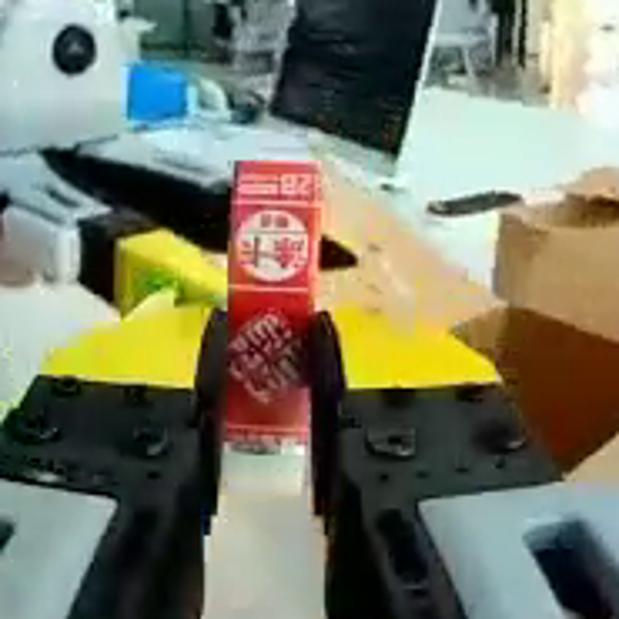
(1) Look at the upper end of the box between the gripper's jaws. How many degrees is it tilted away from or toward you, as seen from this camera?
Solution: 2 degrees toward
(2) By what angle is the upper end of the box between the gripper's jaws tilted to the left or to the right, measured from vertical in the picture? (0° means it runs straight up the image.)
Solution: 4 degrees right
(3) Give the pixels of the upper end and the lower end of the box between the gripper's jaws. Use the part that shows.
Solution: (279,160) and (260,447)
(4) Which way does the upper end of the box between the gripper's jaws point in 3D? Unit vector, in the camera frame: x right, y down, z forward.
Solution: (0.05, -1.00, -0.04)
